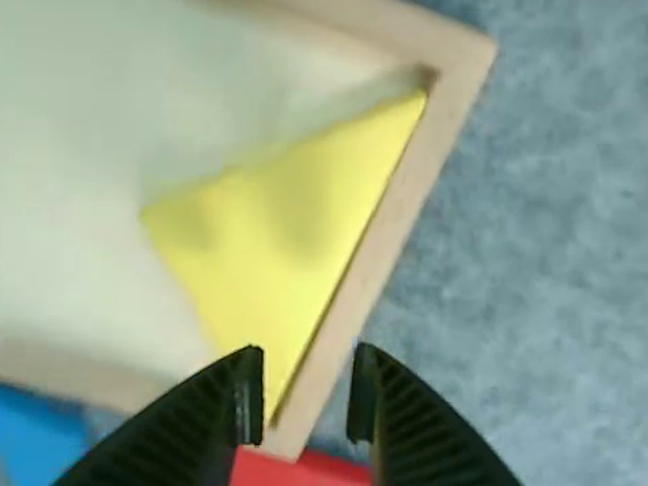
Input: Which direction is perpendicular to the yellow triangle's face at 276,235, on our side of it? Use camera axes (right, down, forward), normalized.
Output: x=0.00, y=0.42, z=-0.91
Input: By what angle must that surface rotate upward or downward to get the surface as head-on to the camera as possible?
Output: Turn it 24 degrees upward.
